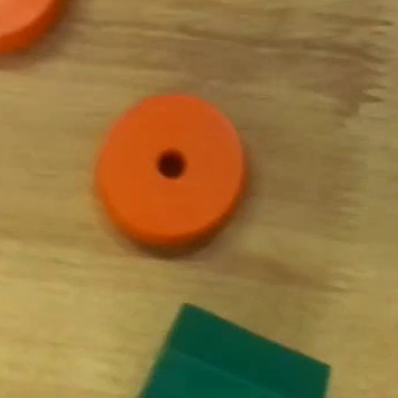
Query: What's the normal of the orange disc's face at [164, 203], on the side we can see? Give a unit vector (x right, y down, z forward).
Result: [0.03, -0.22, -0.98]
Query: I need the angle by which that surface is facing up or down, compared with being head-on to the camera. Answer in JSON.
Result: {"direction": "up", "degrees": 12}
